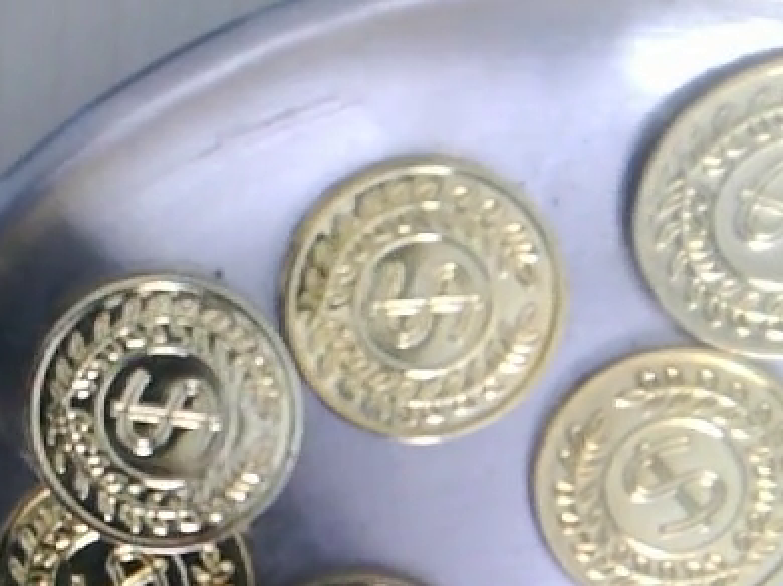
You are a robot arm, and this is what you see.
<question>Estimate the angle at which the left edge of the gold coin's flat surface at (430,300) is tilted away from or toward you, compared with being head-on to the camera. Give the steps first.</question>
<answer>Normal (right, down, forward): (0.17, 0.02, -0.99)
Result: Toward me by 12 deg.</answer>
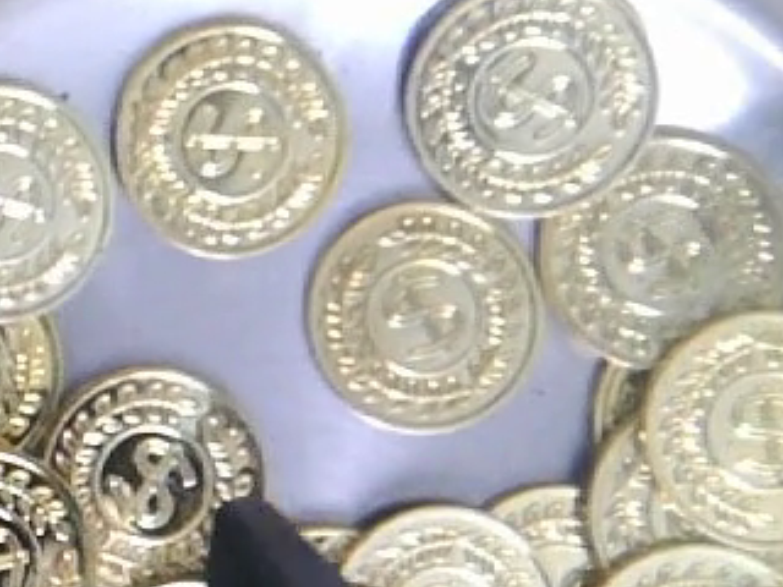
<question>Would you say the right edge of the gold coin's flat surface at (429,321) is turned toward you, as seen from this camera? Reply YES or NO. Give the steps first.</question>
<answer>Normal (right, down, forward): (0.28, 0.06, -0.96)
Result: NO</answer>
